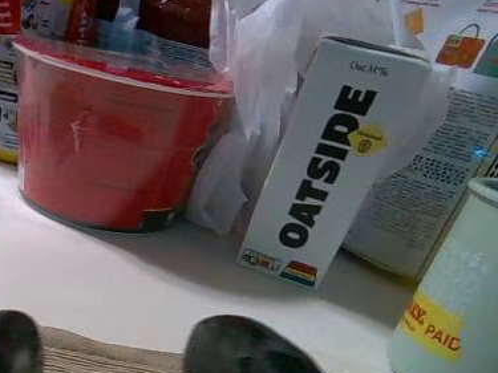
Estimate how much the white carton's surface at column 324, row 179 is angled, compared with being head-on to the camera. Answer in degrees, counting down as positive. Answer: 19
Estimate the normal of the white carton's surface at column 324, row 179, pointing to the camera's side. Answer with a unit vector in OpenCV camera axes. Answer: (-0.17, 0.34, -0.93)
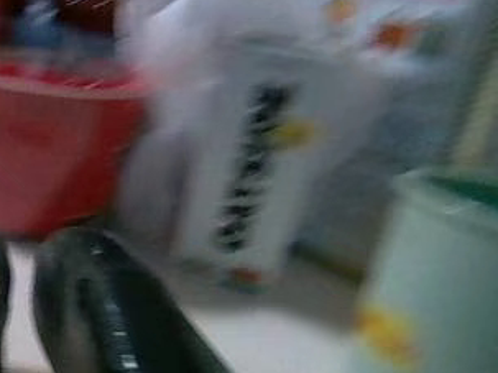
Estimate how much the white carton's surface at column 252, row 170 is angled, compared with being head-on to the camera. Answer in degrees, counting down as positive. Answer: 20
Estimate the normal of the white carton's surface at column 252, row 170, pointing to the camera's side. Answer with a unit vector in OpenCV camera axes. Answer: (-0.12, 0.37, -0.92)
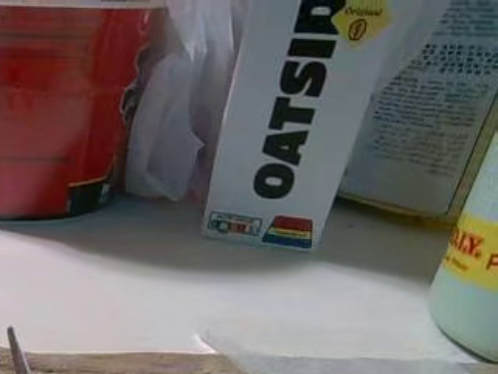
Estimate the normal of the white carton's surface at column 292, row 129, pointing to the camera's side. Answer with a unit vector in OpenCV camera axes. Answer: (-0.06, 0.38, -0.92)
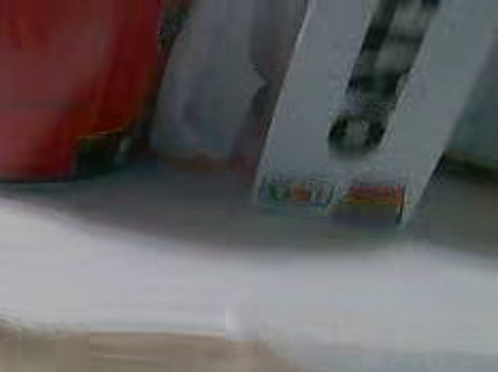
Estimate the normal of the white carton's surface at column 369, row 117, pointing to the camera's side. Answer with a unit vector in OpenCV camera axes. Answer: (-0.14, 0.37, -0.92)
